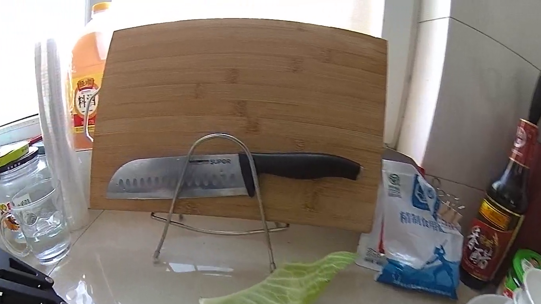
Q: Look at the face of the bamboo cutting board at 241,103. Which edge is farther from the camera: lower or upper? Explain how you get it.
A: Normal (right, down, forward): [-0.01, -0.10, -0.99]
Result: Upper
